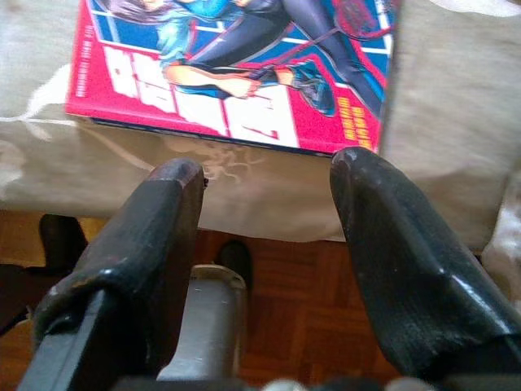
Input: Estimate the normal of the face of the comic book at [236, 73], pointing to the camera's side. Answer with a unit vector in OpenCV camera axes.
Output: x=-0.01, y=0.01, z=-1.00
